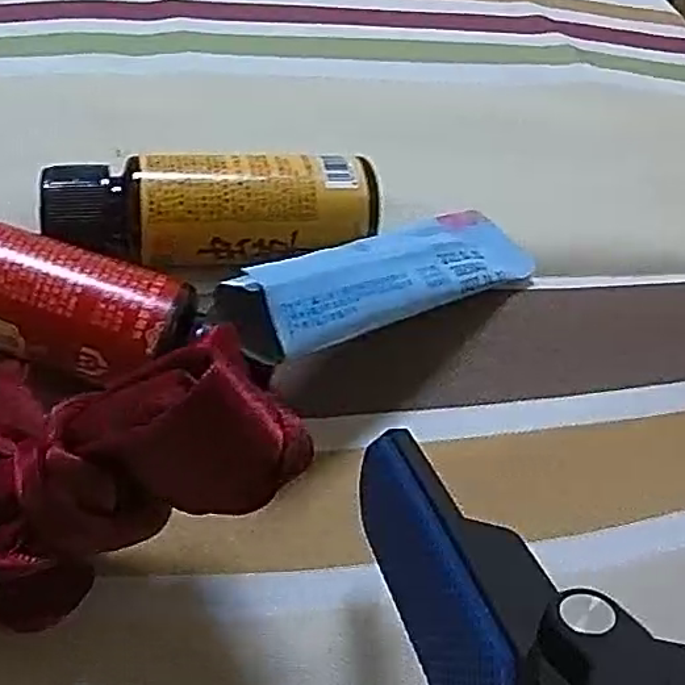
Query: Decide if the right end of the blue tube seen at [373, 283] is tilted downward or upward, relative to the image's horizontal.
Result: Upward.
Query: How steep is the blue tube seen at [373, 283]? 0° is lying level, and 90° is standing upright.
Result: 18 degrees.
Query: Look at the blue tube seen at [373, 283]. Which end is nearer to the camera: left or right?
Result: The left end.
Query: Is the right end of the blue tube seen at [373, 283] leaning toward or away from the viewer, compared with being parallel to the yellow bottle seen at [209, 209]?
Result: Away from the viewer.
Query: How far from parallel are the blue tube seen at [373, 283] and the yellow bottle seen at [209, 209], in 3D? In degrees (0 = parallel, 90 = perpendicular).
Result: 38 degrees.
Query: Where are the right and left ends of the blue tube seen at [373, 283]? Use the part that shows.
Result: [526, 233] and [217, 330]
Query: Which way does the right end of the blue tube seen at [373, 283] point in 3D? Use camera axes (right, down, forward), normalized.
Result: x=0.62, y=-0.23, z=0.75
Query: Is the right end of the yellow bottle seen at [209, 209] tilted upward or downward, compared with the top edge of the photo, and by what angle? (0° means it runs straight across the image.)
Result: Upward by 1 degree.
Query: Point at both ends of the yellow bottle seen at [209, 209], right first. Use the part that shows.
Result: [379, 206] and [39, 213]
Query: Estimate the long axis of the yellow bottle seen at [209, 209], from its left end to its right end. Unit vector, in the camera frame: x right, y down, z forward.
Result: x=0.97, y=-0.04, z=0.25
